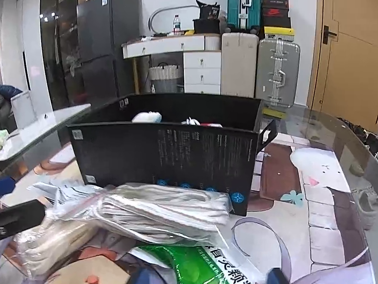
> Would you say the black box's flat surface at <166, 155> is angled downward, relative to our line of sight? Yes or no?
Yes.
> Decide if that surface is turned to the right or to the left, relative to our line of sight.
To the left.
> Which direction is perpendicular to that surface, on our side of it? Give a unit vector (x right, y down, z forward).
x=-0.33, y=0.38, z=-0.86
